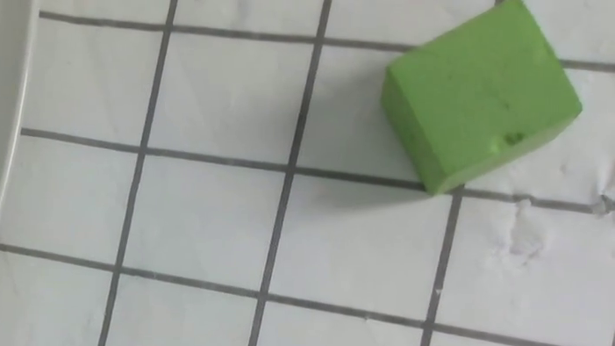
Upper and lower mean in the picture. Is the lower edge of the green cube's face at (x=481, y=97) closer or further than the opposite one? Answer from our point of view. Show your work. Normal (right, down, forward): (-0.03, -0.20, -0.98)
Result: Closer.
